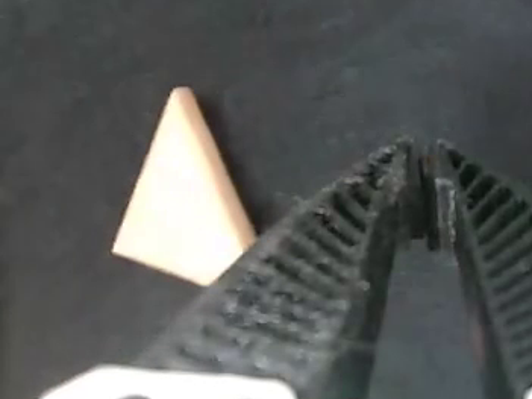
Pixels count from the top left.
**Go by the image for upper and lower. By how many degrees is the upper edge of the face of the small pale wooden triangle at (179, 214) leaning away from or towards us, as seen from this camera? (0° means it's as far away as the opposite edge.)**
11 degrees towards us

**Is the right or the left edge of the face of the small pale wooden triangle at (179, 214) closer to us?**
the right edge

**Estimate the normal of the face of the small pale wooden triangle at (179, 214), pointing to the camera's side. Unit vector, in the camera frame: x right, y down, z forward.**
x=-0.33, y=0.16, z=-0.93

